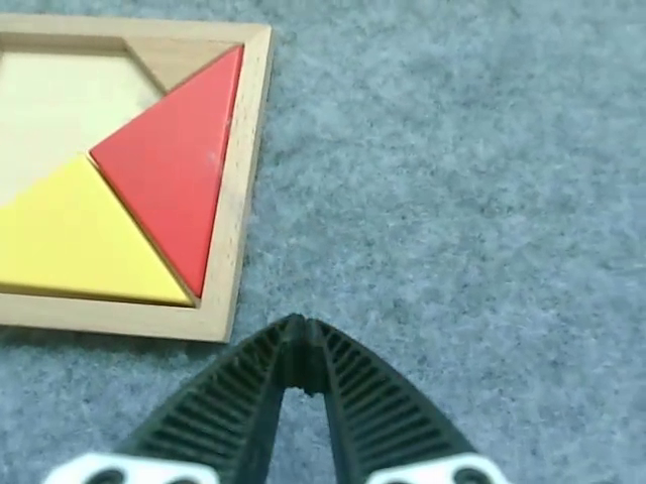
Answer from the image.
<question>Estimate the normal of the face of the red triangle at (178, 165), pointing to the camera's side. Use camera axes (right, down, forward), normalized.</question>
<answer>x=-0.04, y=-0.28, z=-0.96</answer>
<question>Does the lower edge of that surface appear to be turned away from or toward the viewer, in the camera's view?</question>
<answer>toward</answer>
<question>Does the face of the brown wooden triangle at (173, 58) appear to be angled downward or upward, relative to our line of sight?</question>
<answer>up</answer>
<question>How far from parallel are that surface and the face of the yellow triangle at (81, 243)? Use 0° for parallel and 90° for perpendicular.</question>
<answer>2°</answer>
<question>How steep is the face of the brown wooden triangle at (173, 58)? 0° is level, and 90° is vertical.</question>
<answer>1°</answer>
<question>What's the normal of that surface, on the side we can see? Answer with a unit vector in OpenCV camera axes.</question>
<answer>x=-0.06, y=-0.30, z=-0.95</answer>
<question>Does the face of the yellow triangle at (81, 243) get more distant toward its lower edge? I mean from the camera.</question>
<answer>no</answer>
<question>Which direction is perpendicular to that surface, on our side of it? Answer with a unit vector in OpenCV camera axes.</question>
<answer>x=-0.05, y=-0.27, z=-0.96</answer>
